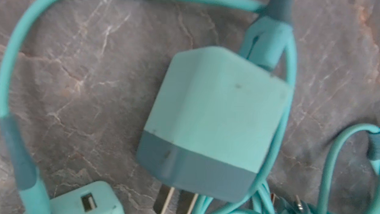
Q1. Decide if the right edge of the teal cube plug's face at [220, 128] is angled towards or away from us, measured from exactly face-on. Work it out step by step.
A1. Normal (right, down, forward): [0.59, 0.13, -0.80]
Result: away from us

